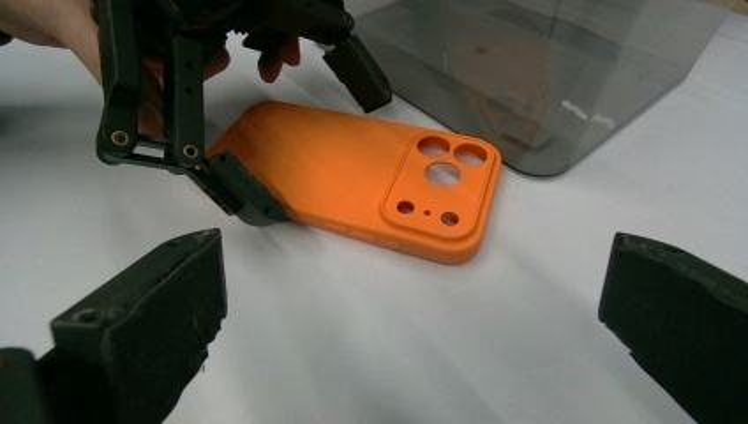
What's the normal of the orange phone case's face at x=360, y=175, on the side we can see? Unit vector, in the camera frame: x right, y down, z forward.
x=-0.09, y=-0.63, z=-0.77
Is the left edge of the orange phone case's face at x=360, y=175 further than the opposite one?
Yep.
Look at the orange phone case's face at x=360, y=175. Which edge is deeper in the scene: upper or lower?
Upper.
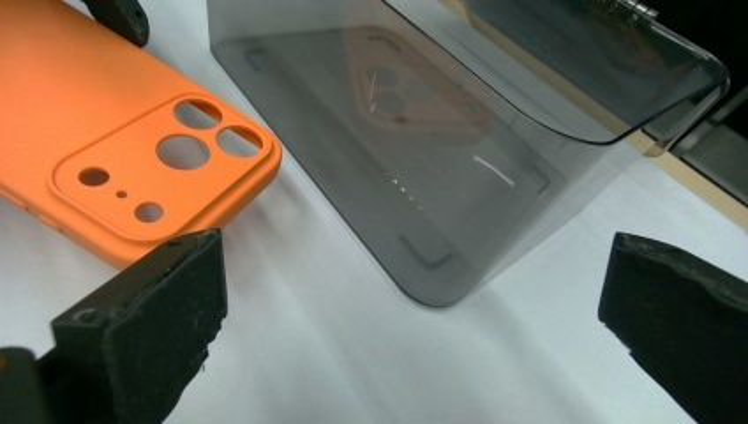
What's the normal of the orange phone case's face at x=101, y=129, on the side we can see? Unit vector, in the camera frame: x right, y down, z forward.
x=0.30, y=-0.60, z=-0.74
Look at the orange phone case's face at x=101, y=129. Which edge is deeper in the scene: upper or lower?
Upper.
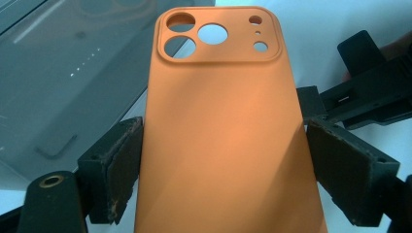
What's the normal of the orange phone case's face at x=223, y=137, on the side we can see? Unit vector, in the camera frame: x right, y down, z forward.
x=0.03, y=-0.35, z=-0.94
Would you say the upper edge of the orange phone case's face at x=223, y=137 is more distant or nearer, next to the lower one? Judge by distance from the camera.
More distant.
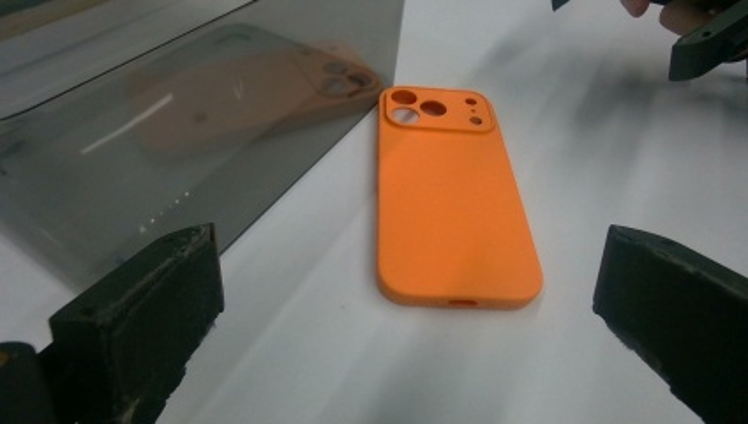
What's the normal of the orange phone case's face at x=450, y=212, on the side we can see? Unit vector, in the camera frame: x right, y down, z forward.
x=0.07, y=-0.61, z=-0.79
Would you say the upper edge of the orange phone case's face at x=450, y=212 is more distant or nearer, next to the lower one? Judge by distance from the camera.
More distant.
